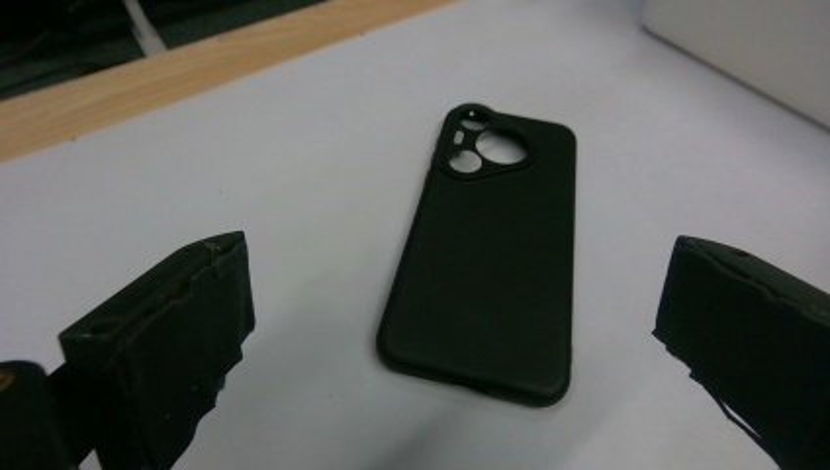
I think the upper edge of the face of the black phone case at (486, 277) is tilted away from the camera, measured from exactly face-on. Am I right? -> Yes.
